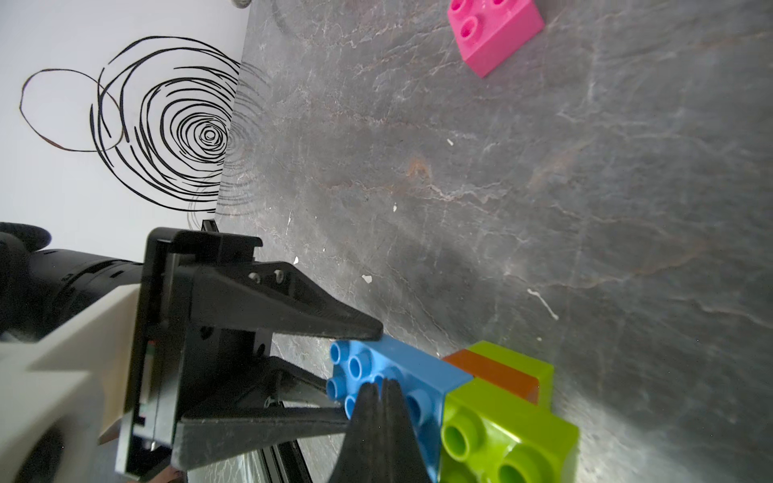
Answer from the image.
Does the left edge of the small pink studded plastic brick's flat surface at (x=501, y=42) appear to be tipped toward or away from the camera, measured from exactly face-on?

Toward.

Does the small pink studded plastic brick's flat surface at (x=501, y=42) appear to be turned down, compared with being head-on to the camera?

Yep.

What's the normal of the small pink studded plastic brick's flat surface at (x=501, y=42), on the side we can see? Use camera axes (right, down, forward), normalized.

[0.22, 0.95, -0.24]

